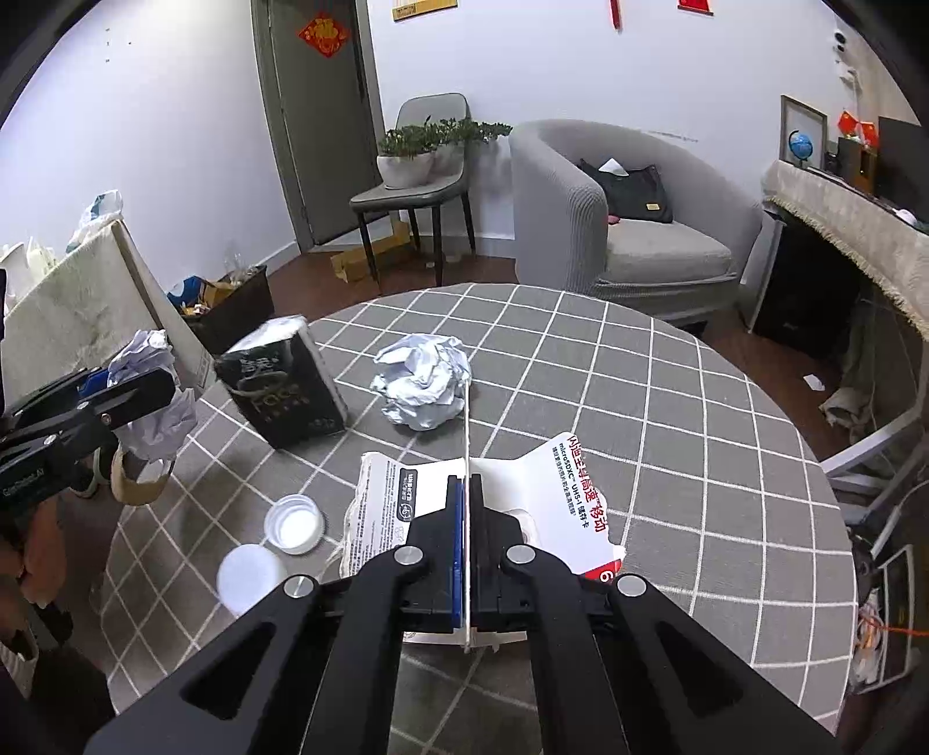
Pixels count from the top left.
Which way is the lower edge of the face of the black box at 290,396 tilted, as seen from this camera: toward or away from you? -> Away.
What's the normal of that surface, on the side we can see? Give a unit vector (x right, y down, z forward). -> (0.37, 0.61, -0.70)
